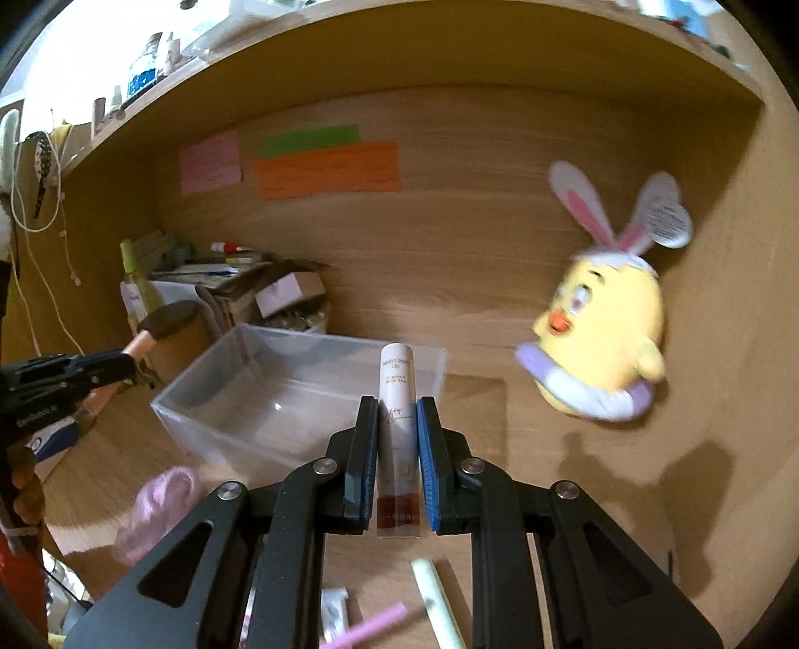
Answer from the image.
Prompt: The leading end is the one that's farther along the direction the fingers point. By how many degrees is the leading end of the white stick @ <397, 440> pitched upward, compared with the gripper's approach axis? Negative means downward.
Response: 32

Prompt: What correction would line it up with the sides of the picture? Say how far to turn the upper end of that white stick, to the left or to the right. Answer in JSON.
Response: {"turn": "none", "degrees": 0}

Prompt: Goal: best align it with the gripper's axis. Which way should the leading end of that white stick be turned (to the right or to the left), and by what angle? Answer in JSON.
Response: {"turn": "left", "degrees": 1}

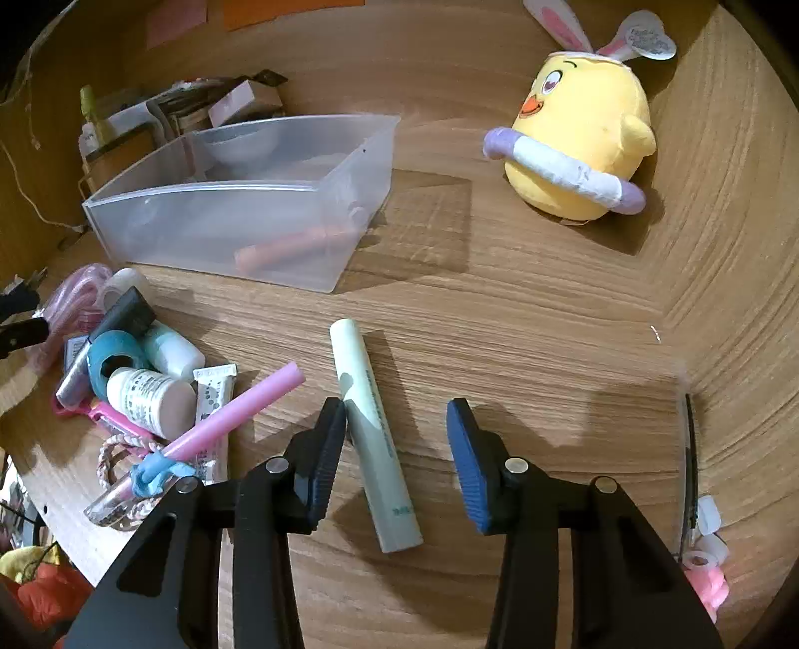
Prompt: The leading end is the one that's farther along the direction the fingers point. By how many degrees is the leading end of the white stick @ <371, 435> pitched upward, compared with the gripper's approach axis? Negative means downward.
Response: 36

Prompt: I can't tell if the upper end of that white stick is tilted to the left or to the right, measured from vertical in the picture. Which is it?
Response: left

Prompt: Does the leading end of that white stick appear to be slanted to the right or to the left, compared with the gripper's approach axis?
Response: left

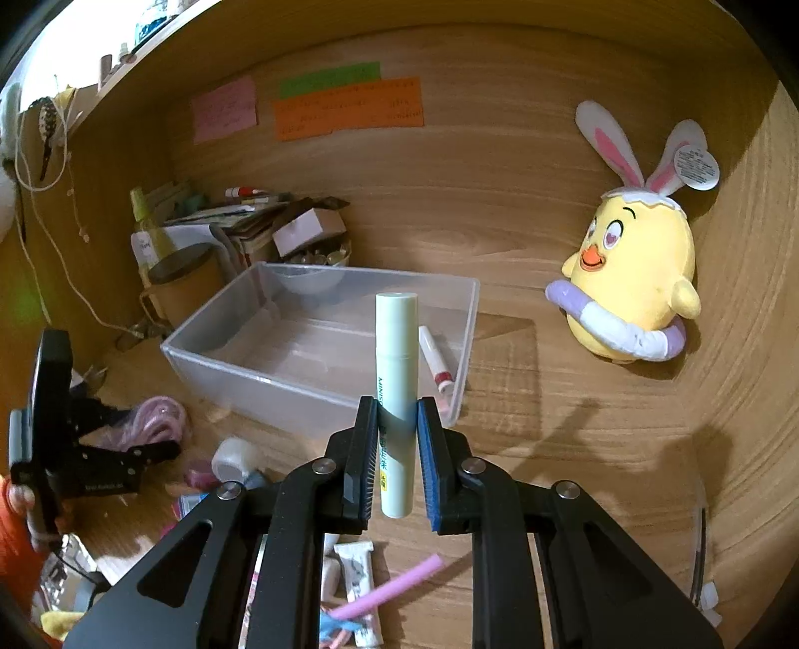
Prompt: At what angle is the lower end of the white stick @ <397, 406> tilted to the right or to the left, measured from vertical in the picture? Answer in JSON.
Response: {"direction": "right", "degrees": 1}

